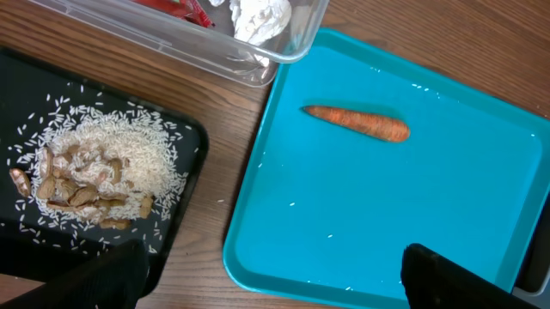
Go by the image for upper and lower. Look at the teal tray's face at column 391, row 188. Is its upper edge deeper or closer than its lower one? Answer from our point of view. closer
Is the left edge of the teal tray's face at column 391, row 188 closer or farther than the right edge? closer
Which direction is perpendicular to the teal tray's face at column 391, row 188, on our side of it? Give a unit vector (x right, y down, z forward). (0.20, 0.13, -0.97)
